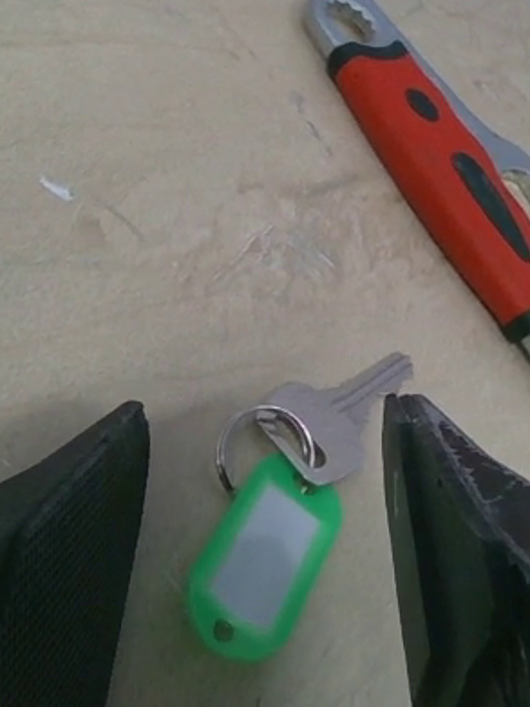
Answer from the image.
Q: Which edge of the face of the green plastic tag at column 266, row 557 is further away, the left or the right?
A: the right edge
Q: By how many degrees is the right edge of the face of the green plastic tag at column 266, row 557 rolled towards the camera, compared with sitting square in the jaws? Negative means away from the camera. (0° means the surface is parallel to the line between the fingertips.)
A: -34
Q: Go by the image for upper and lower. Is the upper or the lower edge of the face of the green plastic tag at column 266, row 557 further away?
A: the upper edge
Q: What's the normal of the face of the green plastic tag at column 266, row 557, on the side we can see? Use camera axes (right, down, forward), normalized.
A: x=0.53, y=-0.54, z=-0.66
